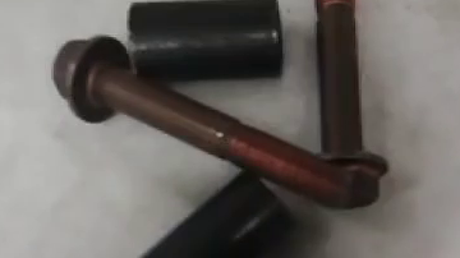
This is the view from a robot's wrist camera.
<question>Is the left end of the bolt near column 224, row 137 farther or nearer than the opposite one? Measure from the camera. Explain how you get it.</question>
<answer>Ends: left column 56, row 59; right column 372, row 205
Axis, right to left (right, down, forward): [-0.85, -0.37, 0.38]
Result: Farther.</answer>
